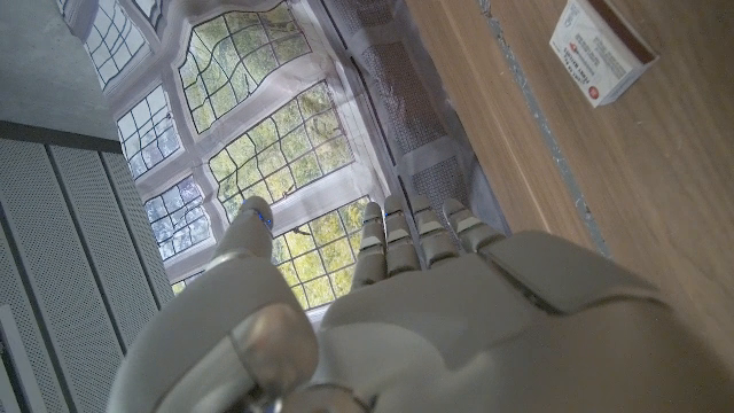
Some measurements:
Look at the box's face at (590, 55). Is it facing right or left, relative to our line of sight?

left

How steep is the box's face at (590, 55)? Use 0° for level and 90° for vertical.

1°

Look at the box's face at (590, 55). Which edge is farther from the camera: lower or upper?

lower

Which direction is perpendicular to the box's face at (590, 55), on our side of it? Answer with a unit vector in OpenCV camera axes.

(-0.89, 0.42, 0.19)

